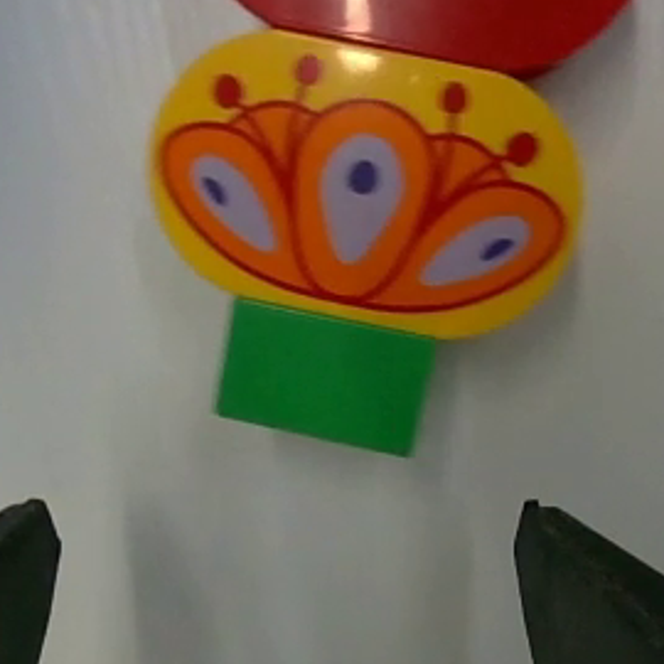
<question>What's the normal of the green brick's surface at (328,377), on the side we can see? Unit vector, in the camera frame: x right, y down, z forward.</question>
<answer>[-0.12, 0.22, -0.97]</answer>
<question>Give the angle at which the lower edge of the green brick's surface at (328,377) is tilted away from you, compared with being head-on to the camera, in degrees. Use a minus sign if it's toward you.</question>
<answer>16</answer>
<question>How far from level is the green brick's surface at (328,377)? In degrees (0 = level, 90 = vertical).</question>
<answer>3 deg</answer>
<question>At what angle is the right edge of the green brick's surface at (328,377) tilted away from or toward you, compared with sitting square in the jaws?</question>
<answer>7 deg toward me</answer>
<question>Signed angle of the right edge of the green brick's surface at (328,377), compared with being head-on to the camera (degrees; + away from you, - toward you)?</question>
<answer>-7</answer>
